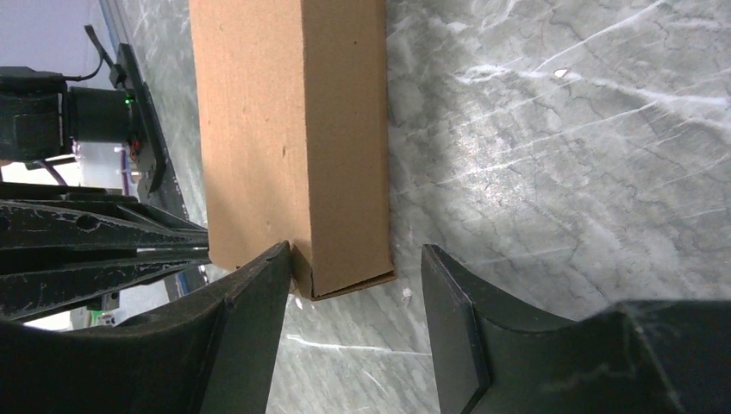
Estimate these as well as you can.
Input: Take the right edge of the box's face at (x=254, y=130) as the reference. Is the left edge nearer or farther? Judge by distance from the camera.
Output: farther
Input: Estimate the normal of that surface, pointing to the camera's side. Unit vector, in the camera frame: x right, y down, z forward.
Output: (-0.70, 0.08, -0.71)
